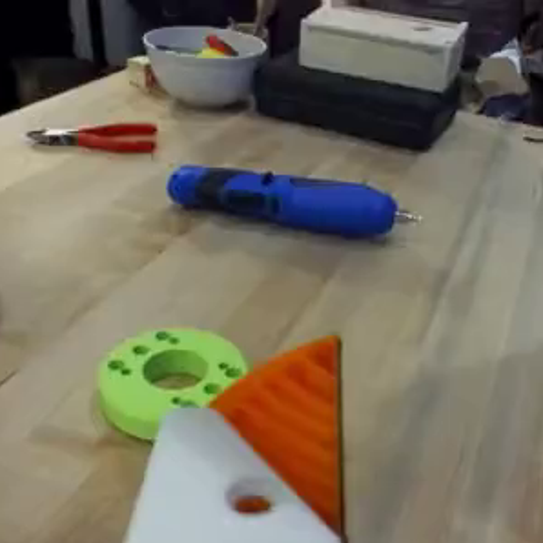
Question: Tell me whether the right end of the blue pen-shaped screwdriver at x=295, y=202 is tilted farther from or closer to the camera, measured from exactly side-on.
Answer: Closer.

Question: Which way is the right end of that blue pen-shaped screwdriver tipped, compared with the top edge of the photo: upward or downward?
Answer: Down.

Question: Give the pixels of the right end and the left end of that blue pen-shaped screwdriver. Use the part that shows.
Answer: x=417, y=222 and x=168, y=181

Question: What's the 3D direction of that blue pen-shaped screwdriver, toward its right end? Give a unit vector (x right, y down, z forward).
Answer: x=0.96, y=0.17, z=-0.24

